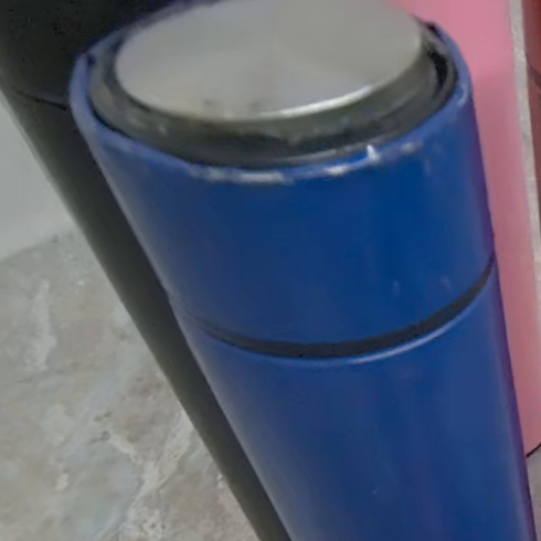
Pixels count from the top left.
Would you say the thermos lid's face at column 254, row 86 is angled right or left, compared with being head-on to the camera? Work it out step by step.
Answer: Normal (right, down, forward): [-0.30, -0.81, -0.50]
Result: left
